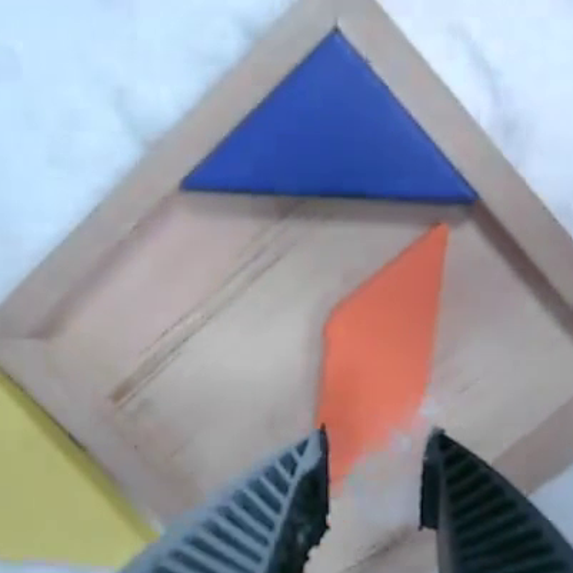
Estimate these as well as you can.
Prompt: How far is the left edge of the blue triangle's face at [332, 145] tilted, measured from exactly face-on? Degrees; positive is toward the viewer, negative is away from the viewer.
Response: -3

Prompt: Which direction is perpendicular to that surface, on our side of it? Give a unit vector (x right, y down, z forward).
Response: (-0.12, 0.21, -0.97)

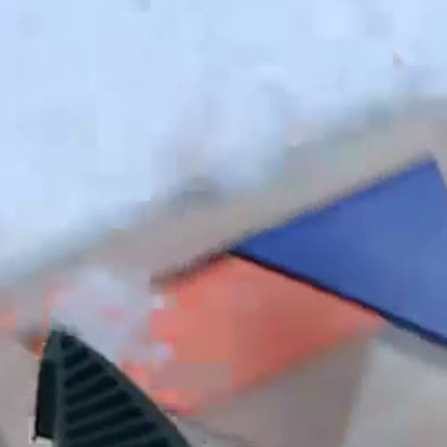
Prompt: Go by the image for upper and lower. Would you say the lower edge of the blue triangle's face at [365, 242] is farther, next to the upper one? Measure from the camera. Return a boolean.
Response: true

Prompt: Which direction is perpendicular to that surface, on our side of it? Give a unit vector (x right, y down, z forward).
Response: (0.36, 0.10, -0.93)

